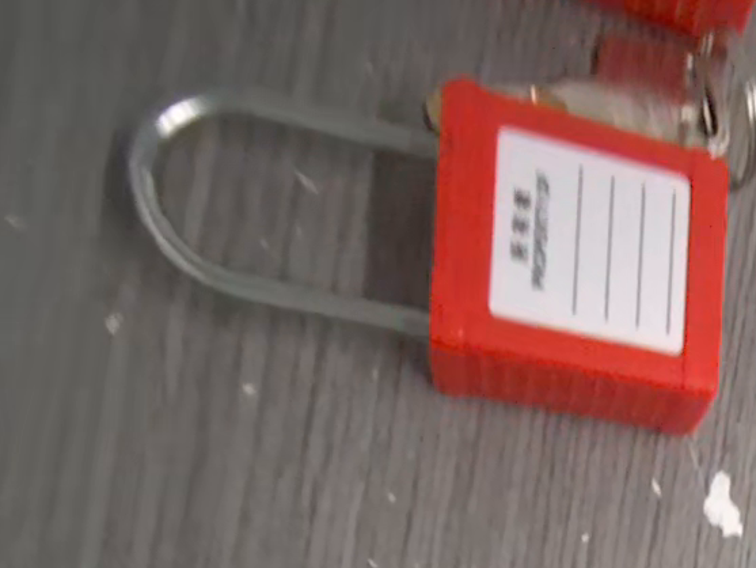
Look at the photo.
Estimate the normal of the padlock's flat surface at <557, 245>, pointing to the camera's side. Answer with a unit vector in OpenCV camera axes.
(-0.04, -0.42, -0.90)
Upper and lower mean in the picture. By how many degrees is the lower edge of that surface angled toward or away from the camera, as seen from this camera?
28° toward.
